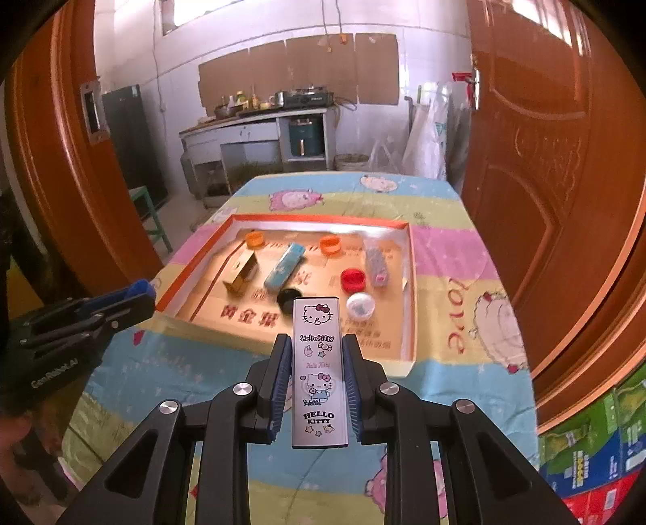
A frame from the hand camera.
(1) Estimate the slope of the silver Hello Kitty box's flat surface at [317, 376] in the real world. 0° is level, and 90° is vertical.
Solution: 13°
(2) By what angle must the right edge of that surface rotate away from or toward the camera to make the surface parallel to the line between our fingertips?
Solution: Turn it 4° away from the camera
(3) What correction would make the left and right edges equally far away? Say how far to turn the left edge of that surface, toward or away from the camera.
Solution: Turn it 4° toward the camera
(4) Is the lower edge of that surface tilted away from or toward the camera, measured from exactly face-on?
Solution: Toward
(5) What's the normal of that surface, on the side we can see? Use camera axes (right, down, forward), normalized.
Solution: x=-0.05, y=-0.61, z=-0.79
